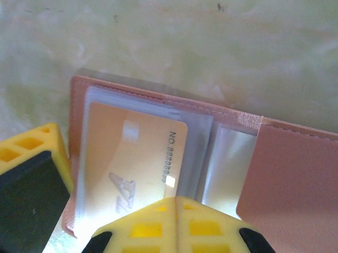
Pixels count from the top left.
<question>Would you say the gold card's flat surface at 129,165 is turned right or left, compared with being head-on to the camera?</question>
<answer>left</answer>
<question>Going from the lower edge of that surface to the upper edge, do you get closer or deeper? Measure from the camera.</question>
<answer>closer</answer>
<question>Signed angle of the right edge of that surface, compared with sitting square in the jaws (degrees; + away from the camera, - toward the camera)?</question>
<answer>-21</answer>
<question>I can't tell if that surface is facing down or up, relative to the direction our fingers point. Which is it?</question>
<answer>up</answer>
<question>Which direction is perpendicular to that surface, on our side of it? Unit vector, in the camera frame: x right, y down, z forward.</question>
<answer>x=-0.38, y=0.13, z=-0.92</answer>
